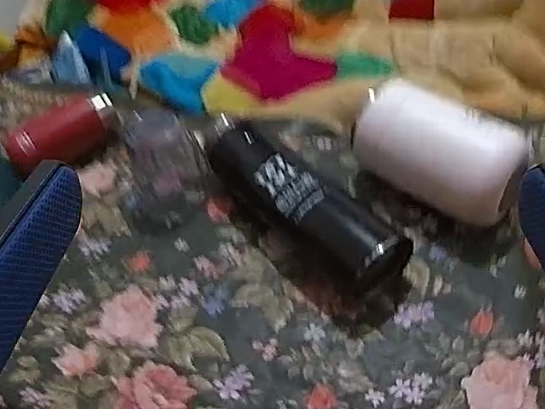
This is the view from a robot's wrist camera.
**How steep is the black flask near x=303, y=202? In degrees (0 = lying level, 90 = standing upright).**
0°.

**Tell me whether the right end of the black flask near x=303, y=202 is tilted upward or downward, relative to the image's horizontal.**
Down.

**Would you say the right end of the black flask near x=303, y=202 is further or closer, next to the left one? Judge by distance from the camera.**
Closer.

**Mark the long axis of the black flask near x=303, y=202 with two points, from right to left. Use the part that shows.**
x=400, y=272 and x=210, y=128

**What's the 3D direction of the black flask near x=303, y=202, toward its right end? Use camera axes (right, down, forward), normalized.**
[0.63, 0.53, -0.58]

